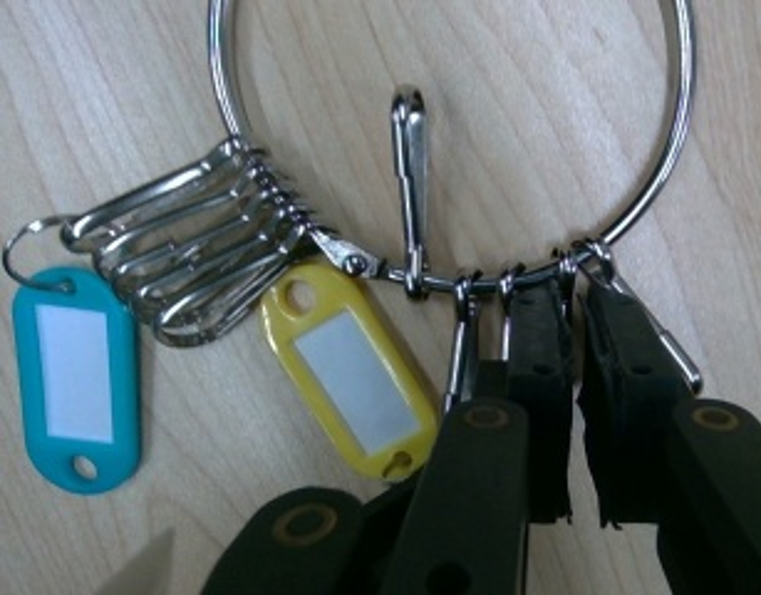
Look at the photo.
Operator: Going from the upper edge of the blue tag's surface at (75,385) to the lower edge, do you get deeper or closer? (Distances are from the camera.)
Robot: Deeper.
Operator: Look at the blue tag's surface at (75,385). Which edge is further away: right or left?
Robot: Left.
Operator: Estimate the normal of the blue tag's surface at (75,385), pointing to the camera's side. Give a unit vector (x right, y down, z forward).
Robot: x=-0.21, y=0.20, z=-0.96
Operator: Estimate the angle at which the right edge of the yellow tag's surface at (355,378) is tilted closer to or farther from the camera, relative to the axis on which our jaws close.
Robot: 4 deg farther.
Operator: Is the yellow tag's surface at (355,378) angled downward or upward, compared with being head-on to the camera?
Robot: Down.
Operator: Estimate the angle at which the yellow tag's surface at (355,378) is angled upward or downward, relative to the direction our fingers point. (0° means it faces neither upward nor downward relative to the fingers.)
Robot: 8 deg up.
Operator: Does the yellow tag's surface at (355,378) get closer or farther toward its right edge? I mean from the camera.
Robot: Closer.
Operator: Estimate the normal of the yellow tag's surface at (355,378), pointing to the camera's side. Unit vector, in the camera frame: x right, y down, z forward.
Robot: x=-0.18, y=0.17, z=-0.97
